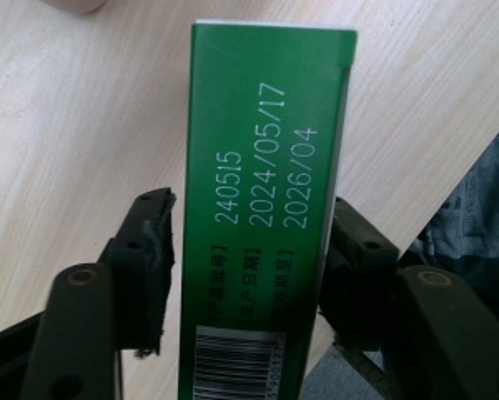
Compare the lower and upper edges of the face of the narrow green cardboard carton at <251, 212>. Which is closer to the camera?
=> upper
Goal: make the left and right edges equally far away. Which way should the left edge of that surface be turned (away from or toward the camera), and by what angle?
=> turn it 2 degrees away from the camera
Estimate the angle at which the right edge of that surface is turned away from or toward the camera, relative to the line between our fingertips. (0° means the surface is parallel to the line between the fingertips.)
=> 5 degrees toward
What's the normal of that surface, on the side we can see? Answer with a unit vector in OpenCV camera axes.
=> [0.03, 0.28, -0.96]
